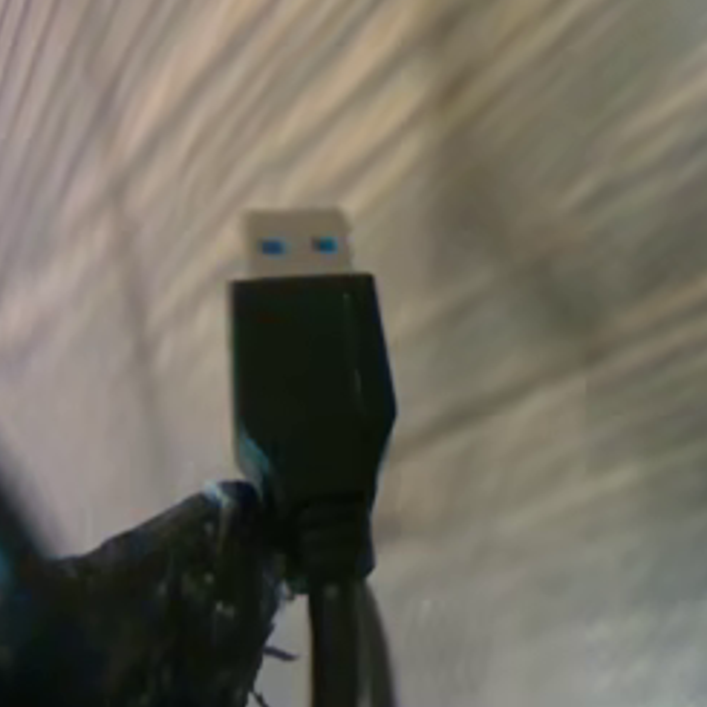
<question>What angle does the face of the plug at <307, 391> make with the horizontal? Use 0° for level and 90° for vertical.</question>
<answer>70 degrees</answer>
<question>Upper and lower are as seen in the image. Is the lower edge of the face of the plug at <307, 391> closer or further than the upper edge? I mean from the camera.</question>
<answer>Closer</answer>
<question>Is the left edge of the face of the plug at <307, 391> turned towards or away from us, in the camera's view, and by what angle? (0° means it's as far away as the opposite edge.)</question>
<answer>0 degrees</answer>
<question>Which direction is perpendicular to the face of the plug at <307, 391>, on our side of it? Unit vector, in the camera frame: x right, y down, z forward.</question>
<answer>[0.04, -0.35, -0.94]</answer>
